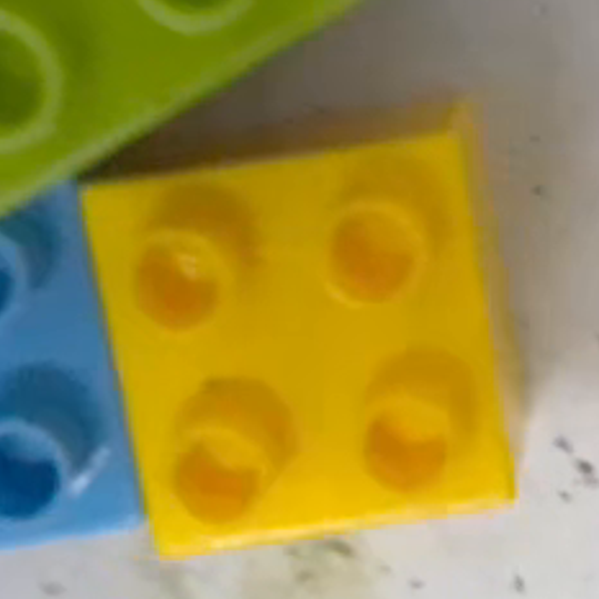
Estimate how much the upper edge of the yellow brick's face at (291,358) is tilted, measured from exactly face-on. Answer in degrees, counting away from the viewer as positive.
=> -16
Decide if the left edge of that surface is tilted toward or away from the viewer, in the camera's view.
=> Away from the viewer
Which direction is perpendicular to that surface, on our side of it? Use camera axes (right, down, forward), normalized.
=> (-0.16, 0.25, -0.96)
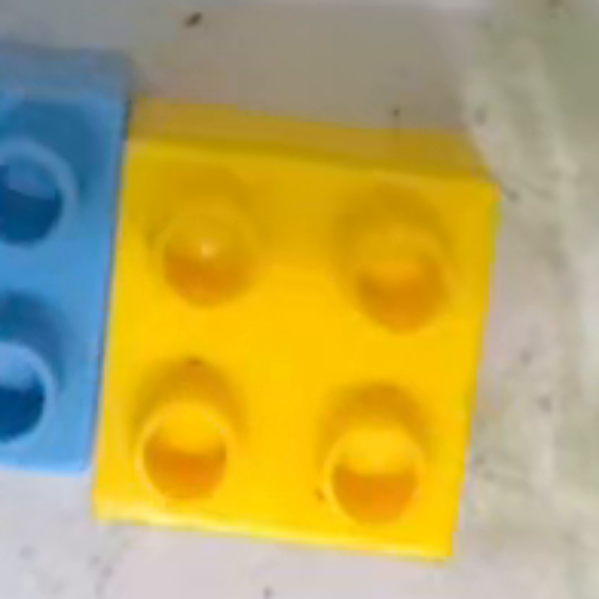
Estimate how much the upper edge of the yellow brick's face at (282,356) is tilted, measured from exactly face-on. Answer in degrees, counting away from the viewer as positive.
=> -18
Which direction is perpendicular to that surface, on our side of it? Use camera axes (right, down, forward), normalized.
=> (0.07, 0.29, -0.95)
